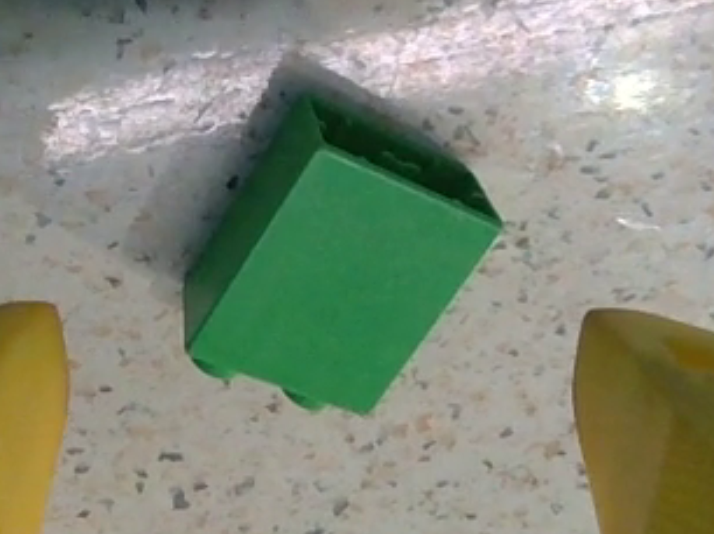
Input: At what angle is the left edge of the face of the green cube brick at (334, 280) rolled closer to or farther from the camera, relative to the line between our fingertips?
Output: closer by 8 degrees
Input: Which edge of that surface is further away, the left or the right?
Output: right
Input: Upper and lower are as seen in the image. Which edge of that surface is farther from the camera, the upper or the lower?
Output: lower
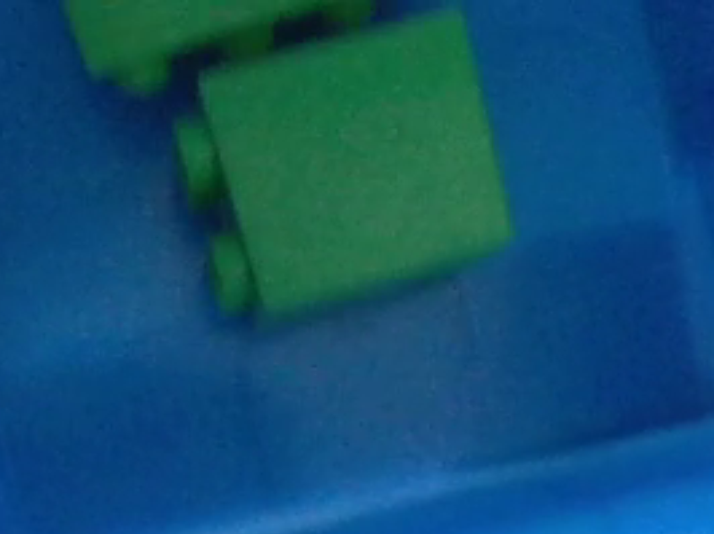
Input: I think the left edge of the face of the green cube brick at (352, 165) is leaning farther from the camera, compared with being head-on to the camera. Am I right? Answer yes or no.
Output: no
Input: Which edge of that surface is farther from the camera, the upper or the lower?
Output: upper
